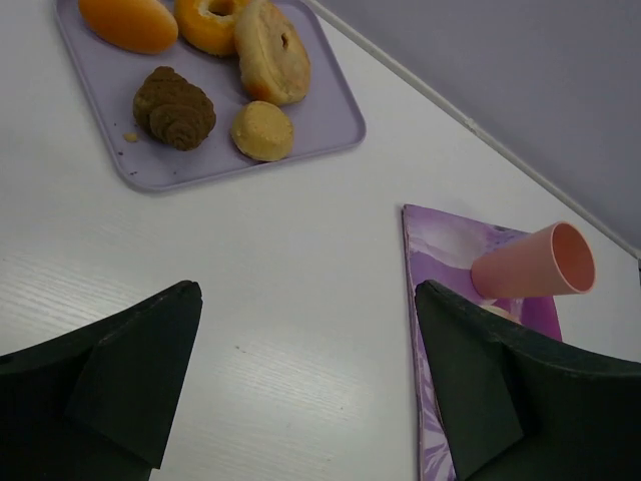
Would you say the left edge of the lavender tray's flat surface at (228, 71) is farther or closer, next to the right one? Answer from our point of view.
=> closer
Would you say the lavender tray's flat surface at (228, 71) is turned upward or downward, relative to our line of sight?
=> upward
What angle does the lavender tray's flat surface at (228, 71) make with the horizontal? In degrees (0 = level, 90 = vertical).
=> 1 degree
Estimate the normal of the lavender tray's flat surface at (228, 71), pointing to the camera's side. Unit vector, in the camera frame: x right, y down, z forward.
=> [0.48, -0.27, -0.84]
